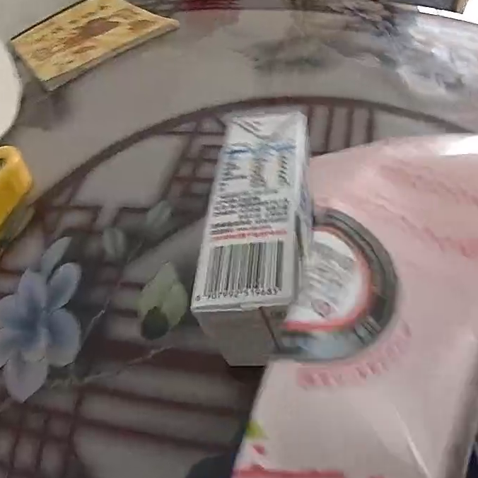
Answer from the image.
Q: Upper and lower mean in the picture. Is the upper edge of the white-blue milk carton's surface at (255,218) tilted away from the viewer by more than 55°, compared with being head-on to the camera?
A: no
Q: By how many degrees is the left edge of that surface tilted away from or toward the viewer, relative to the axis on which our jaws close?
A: toward the viewer by 1°
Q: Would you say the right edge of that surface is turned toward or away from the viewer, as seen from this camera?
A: toward the viewer
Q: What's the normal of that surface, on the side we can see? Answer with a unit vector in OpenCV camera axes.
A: x=-0.21, y=-0.59, z=-0.78
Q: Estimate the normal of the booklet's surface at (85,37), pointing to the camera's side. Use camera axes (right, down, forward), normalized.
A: x=-0.10, y=-0.63, z=-0.77
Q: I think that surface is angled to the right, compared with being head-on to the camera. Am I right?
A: no
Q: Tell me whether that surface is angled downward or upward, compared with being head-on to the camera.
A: upward
